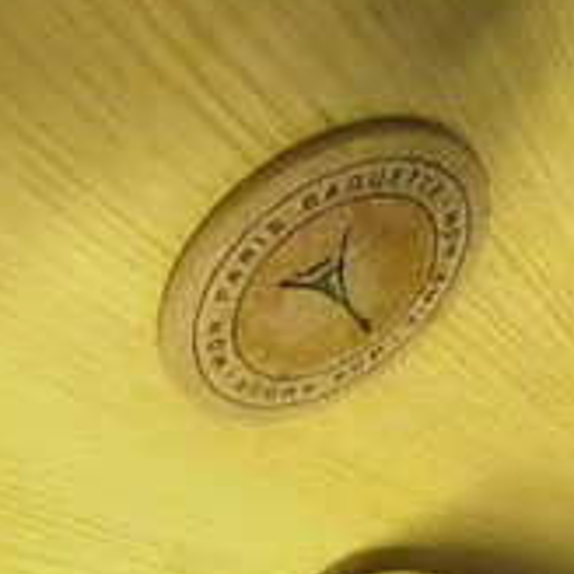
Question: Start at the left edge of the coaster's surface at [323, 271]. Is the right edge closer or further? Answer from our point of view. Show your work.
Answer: Normal (right, down, forward): [0.53, 0.56, -0.64]
Result: Further.

